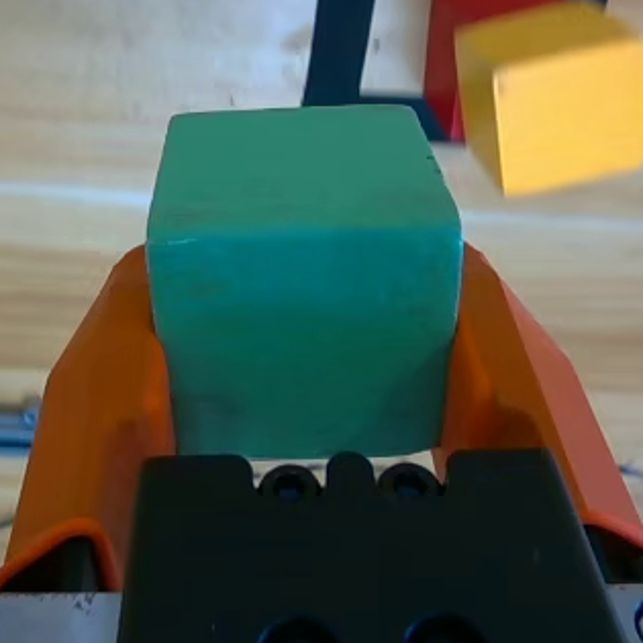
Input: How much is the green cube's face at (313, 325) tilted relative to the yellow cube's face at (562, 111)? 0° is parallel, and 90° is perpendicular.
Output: 2 degrees
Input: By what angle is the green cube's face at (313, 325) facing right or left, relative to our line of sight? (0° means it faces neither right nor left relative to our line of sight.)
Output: Right by 5 degrees
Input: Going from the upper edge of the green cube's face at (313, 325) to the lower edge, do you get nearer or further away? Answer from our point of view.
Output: Further away
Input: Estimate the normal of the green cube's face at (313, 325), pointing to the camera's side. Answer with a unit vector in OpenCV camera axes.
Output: (0.07, 0.59, -0.81)
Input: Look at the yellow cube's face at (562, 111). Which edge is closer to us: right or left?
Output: The left edge
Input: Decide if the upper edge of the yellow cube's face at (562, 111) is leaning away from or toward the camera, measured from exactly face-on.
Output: Toward the camera
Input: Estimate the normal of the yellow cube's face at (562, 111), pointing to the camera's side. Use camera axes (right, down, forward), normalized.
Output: (0.09, 0.61, -0.78)
